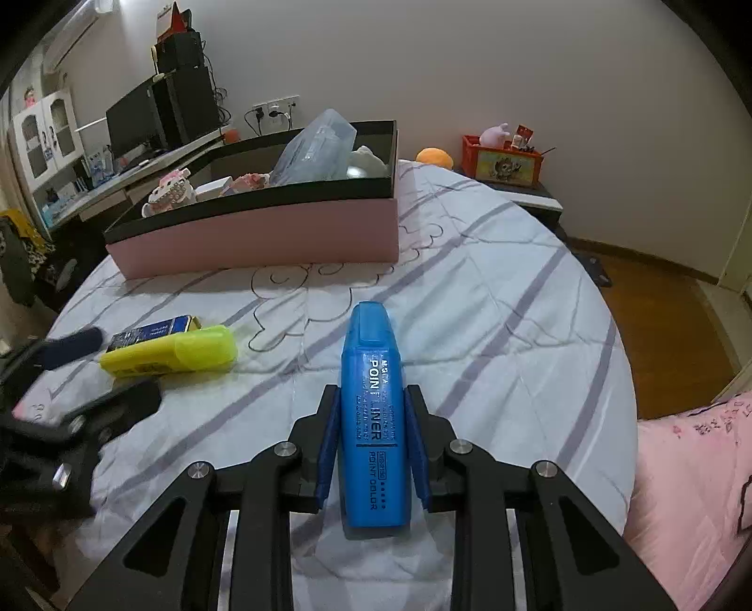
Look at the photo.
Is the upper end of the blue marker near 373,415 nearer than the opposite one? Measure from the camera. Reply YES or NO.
NO

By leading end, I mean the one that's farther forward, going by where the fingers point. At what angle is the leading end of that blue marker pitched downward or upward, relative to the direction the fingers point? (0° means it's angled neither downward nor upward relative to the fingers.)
39 degrees up

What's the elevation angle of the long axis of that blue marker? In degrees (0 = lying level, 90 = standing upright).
6 degrees

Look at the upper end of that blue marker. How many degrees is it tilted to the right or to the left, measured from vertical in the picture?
3 degrees left

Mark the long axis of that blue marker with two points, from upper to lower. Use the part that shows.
368,301 and 378,527

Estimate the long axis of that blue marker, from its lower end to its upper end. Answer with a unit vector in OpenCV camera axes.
x=-0.05, y=-0.77, z=0.64

